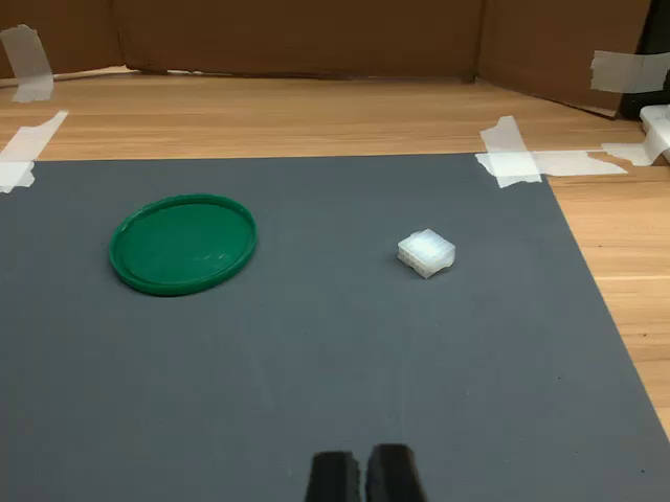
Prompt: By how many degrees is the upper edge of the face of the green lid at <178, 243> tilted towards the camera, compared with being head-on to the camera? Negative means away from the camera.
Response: -52

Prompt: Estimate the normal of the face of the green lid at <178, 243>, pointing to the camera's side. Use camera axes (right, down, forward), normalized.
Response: (-0.02, -0.76, -0.64)

